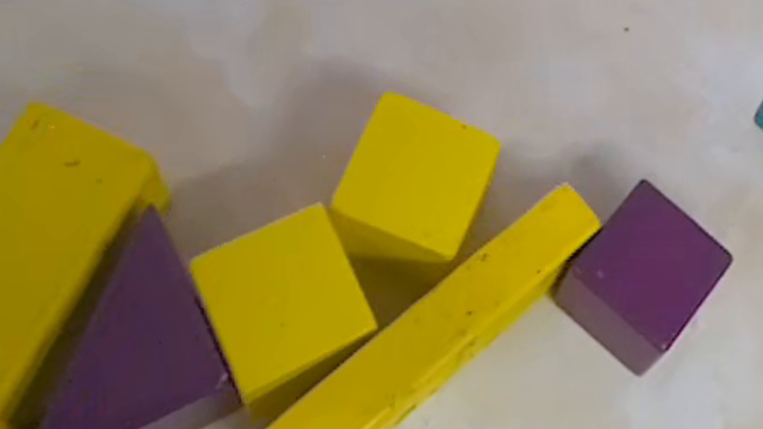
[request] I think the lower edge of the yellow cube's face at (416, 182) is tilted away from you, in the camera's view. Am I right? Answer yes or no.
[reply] No.
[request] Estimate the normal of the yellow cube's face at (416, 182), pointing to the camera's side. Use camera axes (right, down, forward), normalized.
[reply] (0.02, -0.30, -0.95)
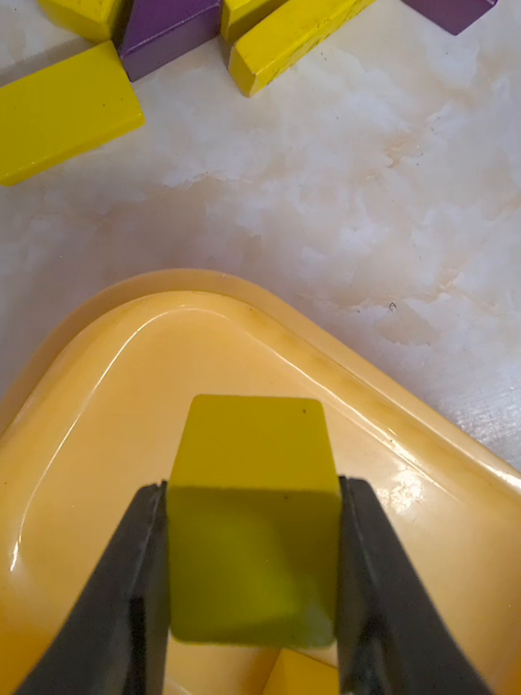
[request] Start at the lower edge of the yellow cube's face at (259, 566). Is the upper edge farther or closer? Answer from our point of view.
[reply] Closer.
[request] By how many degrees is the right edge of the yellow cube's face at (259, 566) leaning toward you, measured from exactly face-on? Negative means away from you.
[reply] 1
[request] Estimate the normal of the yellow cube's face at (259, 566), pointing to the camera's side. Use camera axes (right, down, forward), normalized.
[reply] (-0.01, 0.26, -0.97)
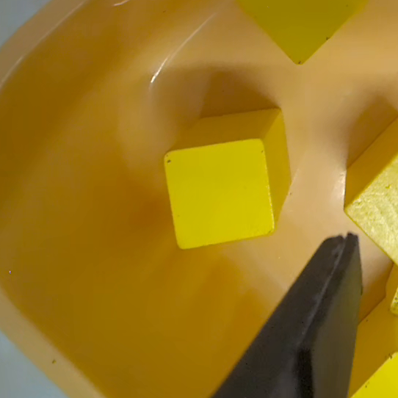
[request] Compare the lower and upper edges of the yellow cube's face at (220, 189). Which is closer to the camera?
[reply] The upper edge.
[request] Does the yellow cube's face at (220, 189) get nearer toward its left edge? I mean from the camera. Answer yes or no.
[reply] No.
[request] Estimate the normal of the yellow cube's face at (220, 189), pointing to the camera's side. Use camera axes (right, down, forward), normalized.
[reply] (-0.24, 0.42, -0.87)
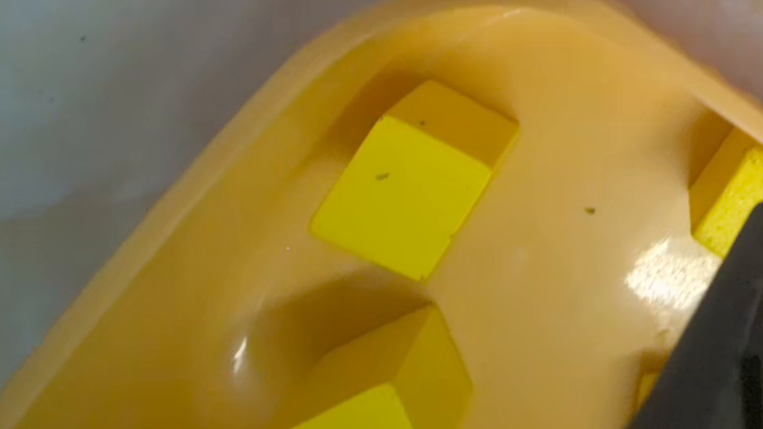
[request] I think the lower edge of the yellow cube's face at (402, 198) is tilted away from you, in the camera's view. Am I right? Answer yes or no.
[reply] Yes.
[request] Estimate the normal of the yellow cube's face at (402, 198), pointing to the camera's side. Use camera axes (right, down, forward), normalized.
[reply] (-0.27, 0.40, -0.88)
